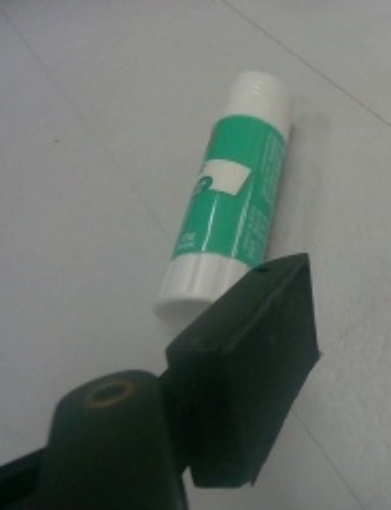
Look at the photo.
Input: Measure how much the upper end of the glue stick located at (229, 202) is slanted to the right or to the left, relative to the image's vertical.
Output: right by 19 deg
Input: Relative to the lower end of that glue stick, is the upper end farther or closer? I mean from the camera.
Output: farther
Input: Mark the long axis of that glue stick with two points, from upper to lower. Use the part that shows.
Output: (273, 77) and (184, 330)
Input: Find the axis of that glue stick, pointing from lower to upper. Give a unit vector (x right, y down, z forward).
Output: [0.27, -0.83, 0.48]
